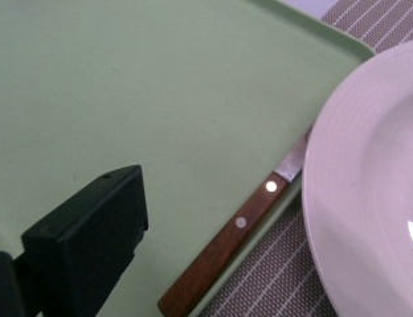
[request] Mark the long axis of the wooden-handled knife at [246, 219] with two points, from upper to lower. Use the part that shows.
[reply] [316, 134] and [166, 316]
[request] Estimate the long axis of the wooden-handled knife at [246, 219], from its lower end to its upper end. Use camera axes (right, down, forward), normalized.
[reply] [0.67, -0.71, 0.20]
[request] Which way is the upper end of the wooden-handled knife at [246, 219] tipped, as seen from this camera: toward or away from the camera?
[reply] away from the camera
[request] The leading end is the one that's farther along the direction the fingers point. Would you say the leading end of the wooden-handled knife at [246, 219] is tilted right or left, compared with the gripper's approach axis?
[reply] right
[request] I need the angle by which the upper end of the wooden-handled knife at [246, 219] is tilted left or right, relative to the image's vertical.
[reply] 40° right
